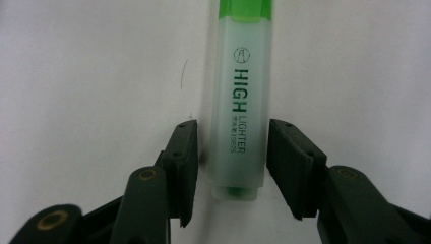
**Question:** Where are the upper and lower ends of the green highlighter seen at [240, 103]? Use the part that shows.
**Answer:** [248, 0] and [233, 200]

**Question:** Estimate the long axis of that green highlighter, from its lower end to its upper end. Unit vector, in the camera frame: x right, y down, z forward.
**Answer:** [0.08, -1.00, 0.00]

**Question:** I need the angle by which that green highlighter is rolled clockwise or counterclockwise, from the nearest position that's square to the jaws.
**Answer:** 4° CW

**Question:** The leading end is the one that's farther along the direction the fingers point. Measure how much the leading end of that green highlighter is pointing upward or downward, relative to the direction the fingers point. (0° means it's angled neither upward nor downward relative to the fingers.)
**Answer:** 71° up

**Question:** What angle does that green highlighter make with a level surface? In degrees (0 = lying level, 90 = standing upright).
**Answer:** 0°

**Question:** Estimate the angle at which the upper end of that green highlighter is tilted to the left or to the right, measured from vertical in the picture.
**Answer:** 4° right

